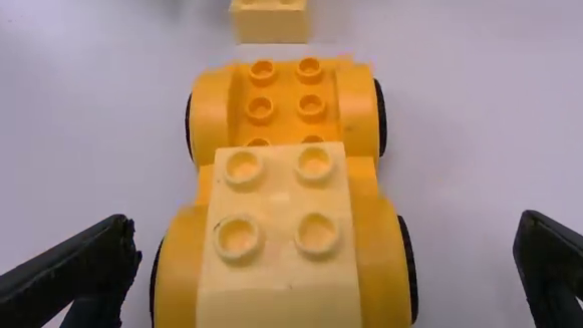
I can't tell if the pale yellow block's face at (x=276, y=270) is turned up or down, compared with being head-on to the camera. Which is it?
up
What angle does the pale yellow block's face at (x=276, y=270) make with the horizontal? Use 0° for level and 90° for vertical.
4 deg
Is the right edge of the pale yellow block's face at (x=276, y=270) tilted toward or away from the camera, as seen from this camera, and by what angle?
toward by 7 deg
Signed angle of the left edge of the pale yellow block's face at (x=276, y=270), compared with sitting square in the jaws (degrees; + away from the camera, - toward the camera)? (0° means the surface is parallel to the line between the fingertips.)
0
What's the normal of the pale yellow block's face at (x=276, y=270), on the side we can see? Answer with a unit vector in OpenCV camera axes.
x=-0.08, y=-0.54, z=-0.84
